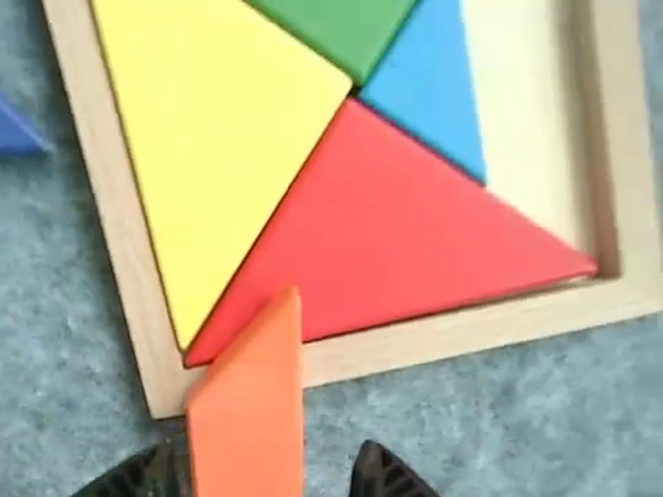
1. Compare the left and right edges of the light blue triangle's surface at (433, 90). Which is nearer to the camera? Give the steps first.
Normal (right, down, forward): [0.22, 0.04, -0.98]
Result: left
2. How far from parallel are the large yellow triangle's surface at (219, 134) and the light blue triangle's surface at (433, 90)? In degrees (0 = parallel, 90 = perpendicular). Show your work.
Normal (right, down, forward): [0.20, 0.04, -0.98]
Other normal: [0.22, 0.04, -0.98]
Result: 1°
